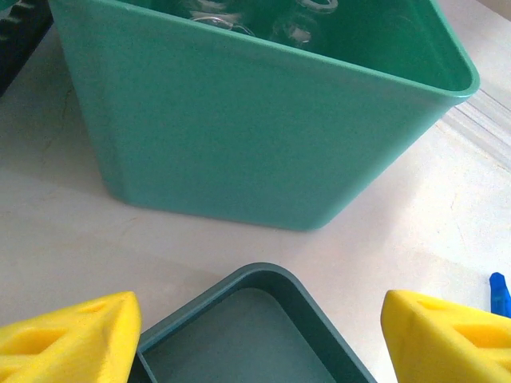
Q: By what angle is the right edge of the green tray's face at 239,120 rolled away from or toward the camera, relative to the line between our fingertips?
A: 2° toward
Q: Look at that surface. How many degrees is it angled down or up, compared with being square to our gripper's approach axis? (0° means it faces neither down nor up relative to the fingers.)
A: 33° down
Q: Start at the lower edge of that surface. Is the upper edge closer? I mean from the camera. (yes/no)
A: Yes
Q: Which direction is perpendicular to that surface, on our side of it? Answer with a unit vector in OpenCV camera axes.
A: x=-0.03, y=0.85, z=-0.52
